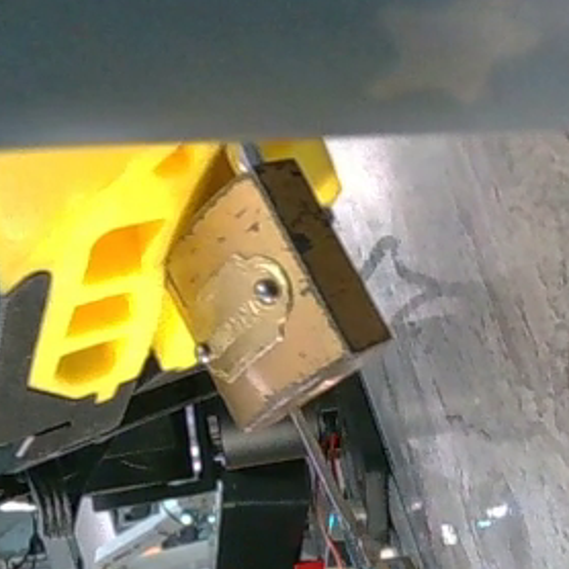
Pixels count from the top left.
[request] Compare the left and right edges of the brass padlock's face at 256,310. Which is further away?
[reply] left
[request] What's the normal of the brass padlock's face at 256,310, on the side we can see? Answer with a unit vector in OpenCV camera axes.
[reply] (-0.66, 0.23, -0.71)
